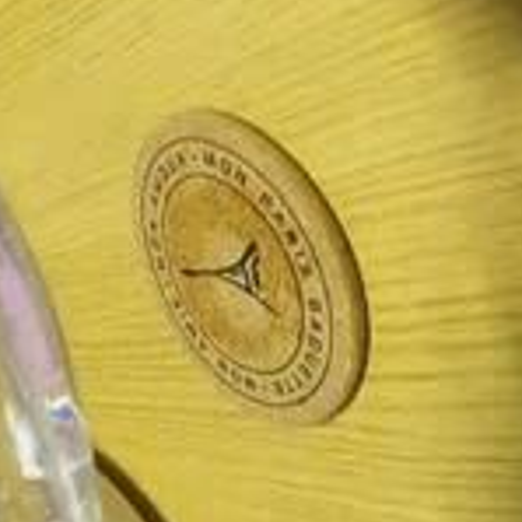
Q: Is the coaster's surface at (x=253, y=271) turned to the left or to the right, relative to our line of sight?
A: Left
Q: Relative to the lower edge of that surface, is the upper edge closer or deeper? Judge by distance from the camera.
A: Closer
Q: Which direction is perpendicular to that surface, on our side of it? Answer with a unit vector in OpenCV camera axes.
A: x=-0.81, y=0.35, z=-0.48
